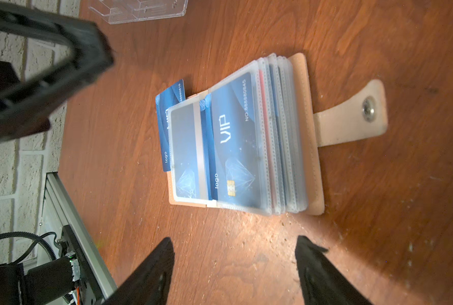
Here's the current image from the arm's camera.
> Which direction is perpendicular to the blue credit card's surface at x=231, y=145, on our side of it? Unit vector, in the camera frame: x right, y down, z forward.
(-0.70, -0.02, -0.72)
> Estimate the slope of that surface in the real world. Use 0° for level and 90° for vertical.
8°
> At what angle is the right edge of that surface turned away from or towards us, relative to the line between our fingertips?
41° towards us
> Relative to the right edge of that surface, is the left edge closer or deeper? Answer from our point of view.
Deeper
